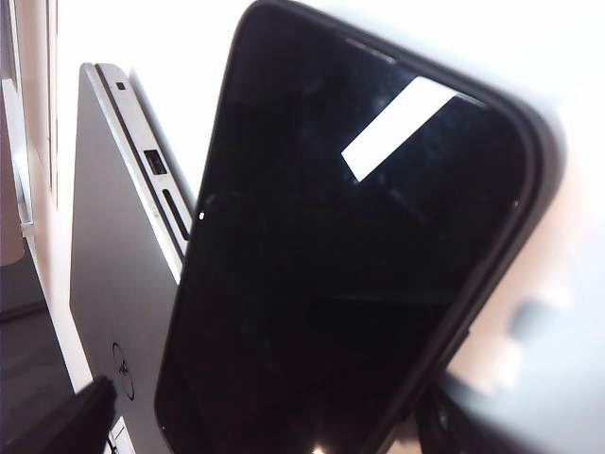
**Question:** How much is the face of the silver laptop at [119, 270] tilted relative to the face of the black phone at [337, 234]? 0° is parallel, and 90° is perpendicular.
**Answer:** 6 degrees

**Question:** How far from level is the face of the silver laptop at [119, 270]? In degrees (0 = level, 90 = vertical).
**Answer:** 1 degree

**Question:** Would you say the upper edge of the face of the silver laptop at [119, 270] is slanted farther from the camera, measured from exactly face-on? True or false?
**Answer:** false

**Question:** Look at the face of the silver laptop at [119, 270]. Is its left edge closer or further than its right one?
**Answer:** further

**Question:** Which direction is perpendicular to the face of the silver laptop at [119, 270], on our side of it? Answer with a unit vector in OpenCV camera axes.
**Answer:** (-0.78, 0.21, -0.59)

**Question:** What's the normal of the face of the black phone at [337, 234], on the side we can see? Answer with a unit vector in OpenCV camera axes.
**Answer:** (-0.75, 0.15, -0.65)

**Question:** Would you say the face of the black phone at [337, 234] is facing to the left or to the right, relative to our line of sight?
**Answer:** left

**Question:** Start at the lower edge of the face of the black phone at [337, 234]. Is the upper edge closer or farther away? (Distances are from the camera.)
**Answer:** closer

